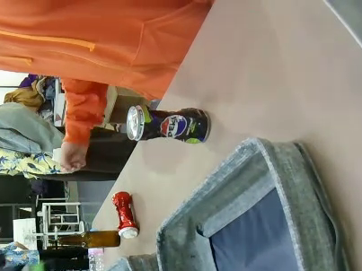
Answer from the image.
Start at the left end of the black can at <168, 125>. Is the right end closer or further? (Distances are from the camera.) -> further
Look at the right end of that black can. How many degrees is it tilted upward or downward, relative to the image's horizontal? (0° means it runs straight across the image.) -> down by 2 deg
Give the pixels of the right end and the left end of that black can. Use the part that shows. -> <209, 127> and <127, 123>
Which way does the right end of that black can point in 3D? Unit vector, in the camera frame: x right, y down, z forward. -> [0.87, 0.02, 0.50]
